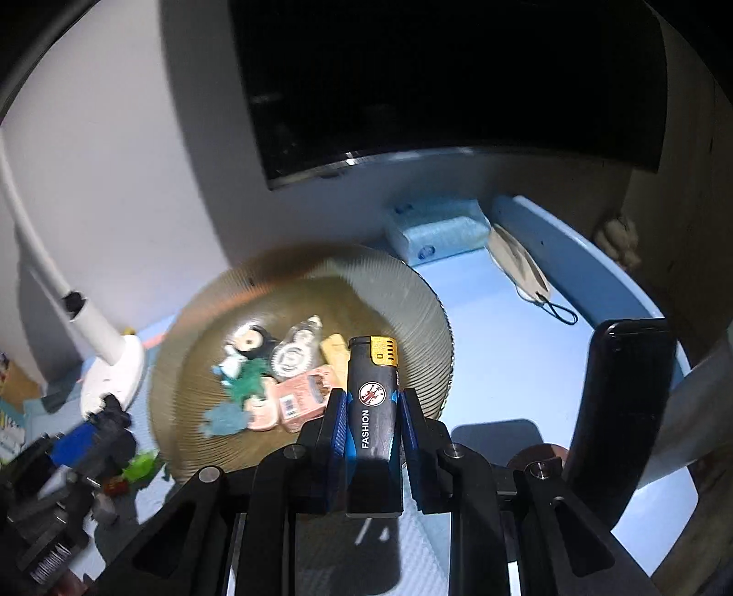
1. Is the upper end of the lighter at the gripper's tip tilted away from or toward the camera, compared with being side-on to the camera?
away
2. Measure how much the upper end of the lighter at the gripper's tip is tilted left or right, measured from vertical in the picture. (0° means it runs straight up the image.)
0°
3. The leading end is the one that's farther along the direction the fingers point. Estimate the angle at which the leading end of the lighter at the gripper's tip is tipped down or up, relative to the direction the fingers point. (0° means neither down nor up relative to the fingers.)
39° up
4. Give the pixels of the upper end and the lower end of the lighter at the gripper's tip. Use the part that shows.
[372, 336] and [373, 517]
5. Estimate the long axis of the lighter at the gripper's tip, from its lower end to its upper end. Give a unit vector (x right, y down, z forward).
x=0.01, y=-0.75, z=0.66
